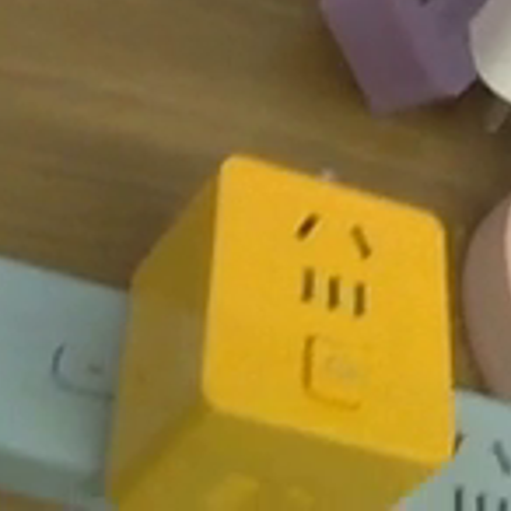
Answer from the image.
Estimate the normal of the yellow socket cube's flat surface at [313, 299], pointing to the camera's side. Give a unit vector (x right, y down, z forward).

x=0.40, y=-0.42, z=-0.82

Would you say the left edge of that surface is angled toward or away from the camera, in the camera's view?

toward

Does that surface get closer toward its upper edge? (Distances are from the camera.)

no

